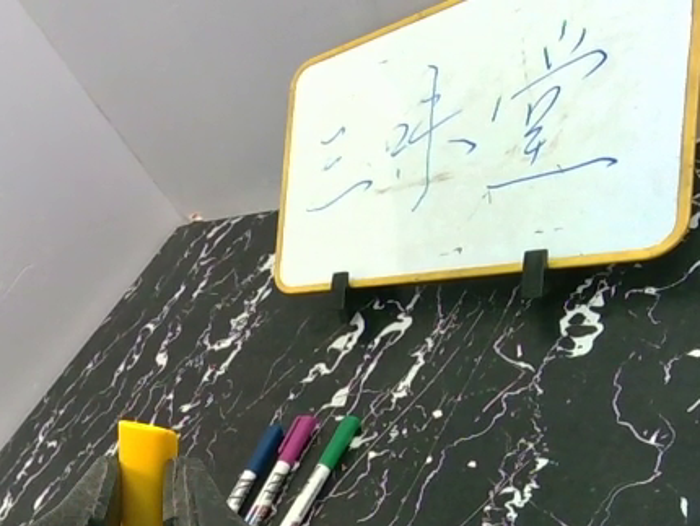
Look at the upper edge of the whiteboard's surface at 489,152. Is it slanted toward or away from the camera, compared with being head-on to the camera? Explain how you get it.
Normal (right, down, forward): (-0.55, -0.27, -0.79)
Result: Away from the camera.
